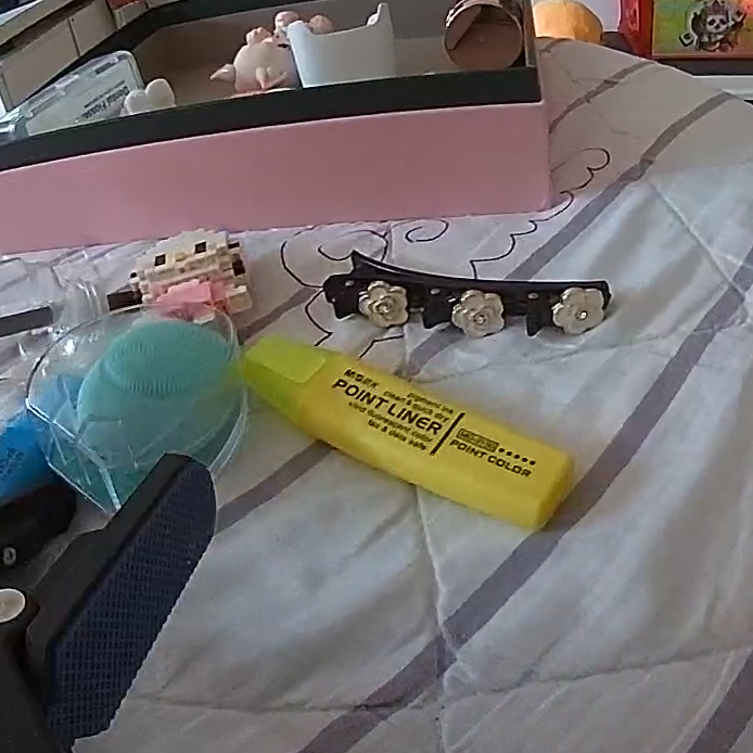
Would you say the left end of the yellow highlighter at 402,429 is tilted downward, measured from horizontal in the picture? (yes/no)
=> No
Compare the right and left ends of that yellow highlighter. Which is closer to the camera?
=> Right
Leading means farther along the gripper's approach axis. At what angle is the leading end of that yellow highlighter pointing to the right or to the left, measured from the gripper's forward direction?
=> 59° left
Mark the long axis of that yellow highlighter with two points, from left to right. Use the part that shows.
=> 245,351 and 563,500
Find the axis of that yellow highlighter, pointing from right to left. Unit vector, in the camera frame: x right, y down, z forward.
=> (-0.77, -0.34, 0.54)
